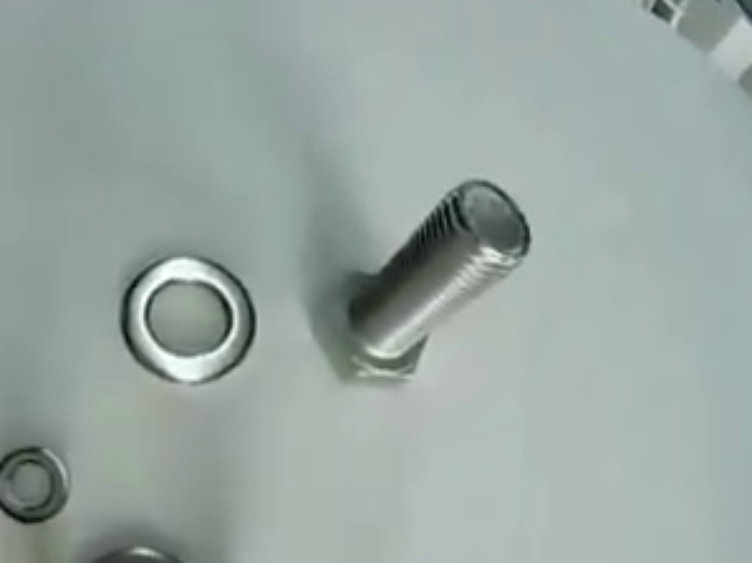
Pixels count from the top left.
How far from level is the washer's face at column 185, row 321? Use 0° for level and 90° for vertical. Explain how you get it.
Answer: Normal (right, down, forward): (0.42, -0.43, -0.80)
Up: (0.42, -0.43, -0.80)
Result: 0 degrees
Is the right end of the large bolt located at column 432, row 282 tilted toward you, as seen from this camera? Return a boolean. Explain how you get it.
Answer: Ends: right column 511, row 200; left column 347, row 360
Axis, left to right (right, down, forward): (0.44, -0.48, -0.76)
Result: True
